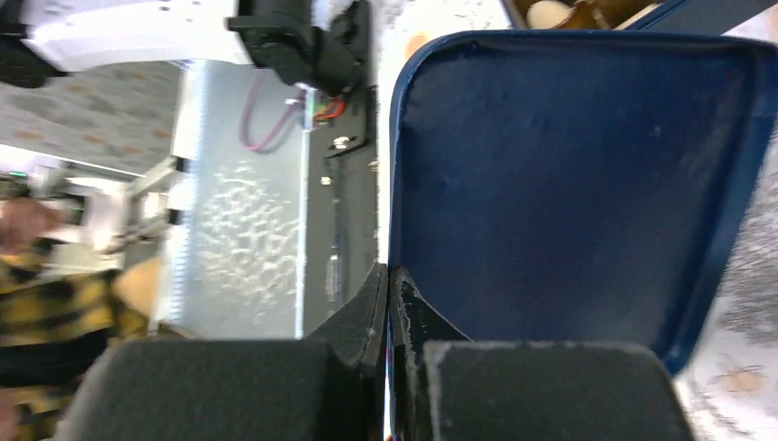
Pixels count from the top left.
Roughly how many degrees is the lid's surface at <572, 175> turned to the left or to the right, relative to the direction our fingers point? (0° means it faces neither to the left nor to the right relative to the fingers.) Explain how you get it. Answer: Normal (right, down, forward): (0.24, 0.26, -0.94)
Fingers: (0.01, -0.76, 0.65)
Result: right by 17°
